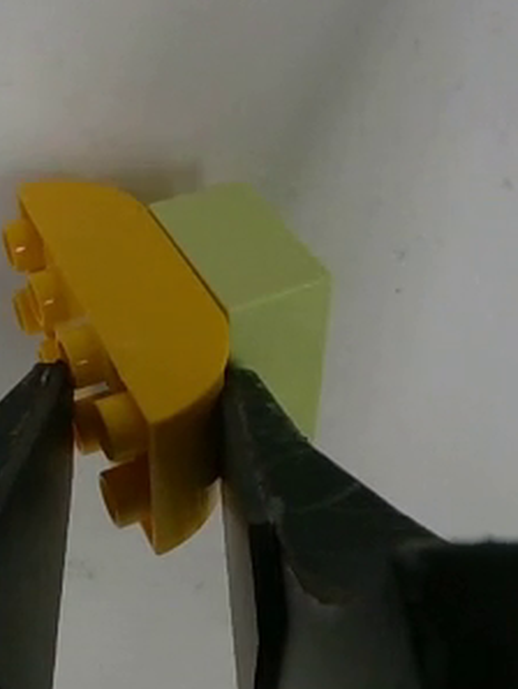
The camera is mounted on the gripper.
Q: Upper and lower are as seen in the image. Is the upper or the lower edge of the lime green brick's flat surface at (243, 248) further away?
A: the upper edge
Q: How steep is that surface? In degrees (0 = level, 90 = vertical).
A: 85°
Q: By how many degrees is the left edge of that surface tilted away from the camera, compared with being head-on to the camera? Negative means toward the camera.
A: -4
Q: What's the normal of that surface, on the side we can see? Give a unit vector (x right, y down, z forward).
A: [0.05, -0.73, -0.68]
